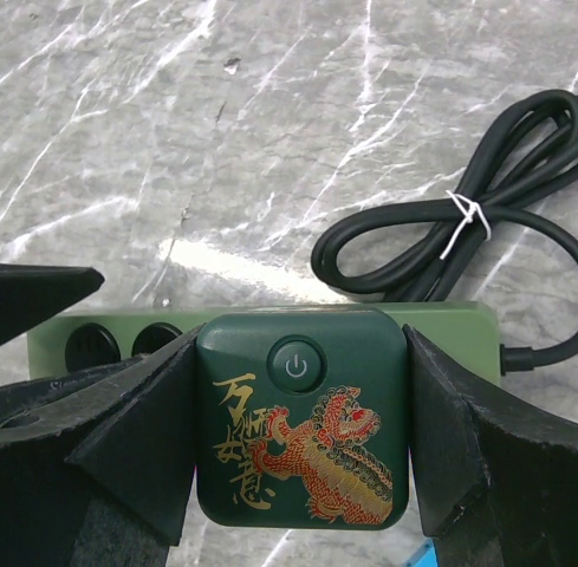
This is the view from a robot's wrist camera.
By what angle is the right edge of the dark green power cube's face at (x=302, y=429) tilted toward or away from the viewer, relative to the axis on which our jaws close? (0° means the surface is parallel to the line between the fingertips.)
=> toward the viewer by 2°
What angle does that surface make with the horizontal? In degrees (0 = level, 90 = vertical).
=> 10°
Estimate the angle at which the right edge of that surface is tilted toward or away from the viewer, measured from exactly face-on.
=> toward the viewer by 6°
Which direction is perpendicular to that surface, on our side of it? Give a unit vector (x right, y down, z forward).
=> [-0.12, -0.09, -0.99]
